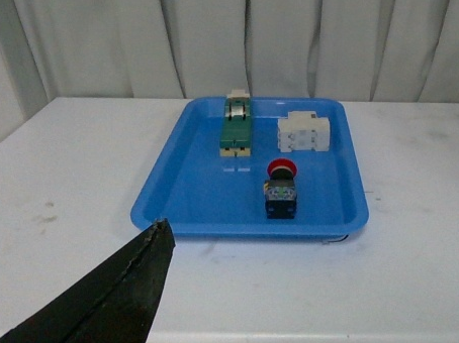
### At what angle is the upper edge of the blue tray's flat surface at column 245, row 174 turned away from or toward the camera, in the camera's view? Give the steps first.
Normal (right, down, forward): [-0.08, -0.81, -0.59]
Result: 53° away from the camera.

